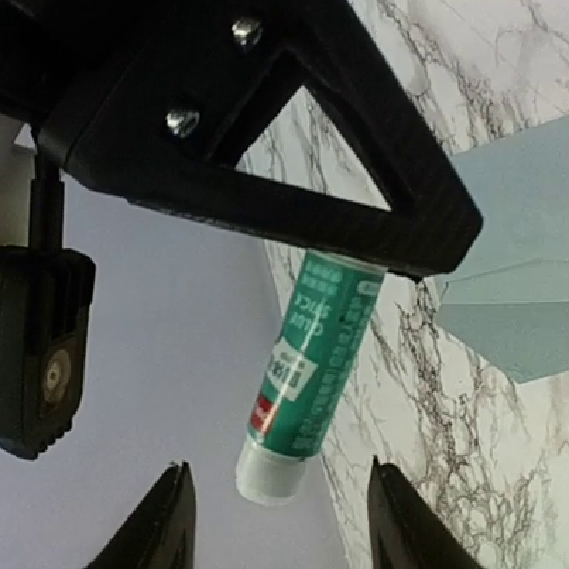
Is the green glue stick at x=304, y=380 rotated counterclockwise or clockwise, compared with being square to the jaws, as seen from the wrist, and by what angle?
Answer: clockwise by 18°
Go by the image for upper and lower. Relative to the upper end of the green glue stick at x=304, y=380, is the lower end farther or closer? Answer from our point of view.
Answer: farther
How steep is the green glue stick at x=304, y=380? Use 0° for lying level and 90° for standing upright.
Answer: 25°
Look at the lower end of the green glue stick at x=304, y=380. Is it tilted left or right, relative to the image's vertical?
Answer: left
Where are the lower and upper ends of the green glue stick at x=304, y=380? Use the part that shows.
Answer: x=261, y=504 and x=344, y=256
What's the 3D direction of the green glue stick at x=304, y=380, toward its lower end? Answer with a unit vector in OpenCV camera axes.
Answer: x=-0.28, y=0.94, z=0.17
